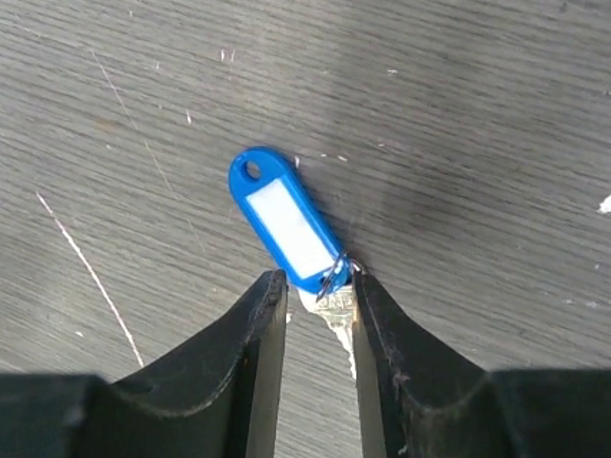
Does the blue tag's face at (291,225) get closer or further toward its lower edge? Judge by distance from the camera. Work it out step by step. Normal (right, down, forward): x=-0.35, y=0.41, z=-0.84
Result: further
